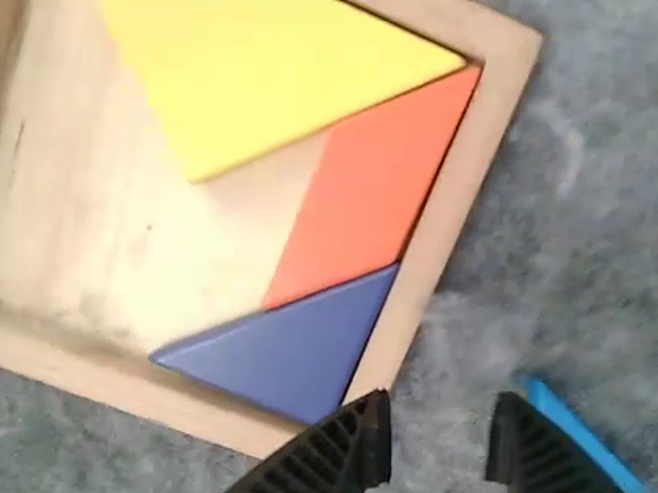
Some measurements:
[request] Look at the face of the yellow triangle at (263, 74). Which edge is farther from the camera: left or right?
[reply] left
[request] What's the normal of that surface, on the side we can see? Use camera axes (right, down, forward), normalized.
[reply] (-0.16, 0.14, -0.98)
